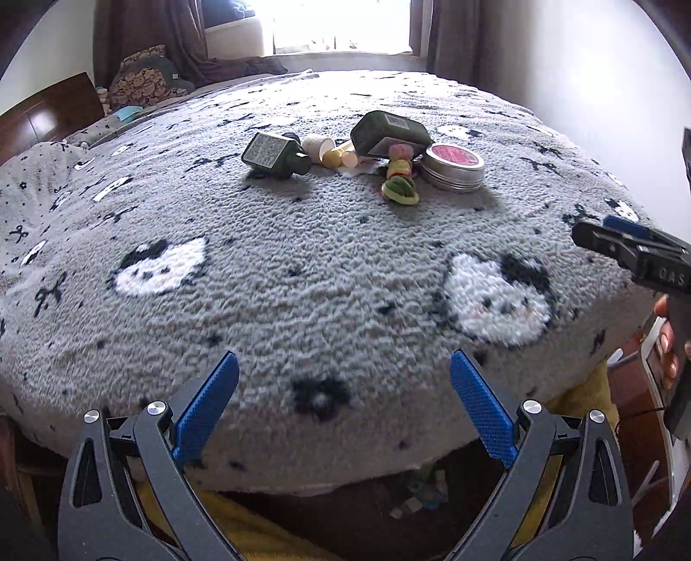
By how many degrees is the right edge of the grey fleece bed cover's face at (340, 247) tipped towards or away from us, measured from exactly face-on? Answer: 3 degrees towards us
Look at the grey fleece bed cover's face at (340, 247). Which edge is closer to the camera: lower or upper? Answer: The lower edge
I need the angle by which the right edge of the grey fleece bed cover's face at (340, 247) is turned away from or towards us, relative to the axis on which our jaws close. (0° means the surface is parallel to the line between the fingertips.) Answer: 2 degrees towards us
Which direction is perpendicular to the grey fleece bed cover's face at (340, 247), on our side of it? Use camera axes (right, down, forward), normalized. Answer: x=-0.02, y=-0.63, z=-0.77
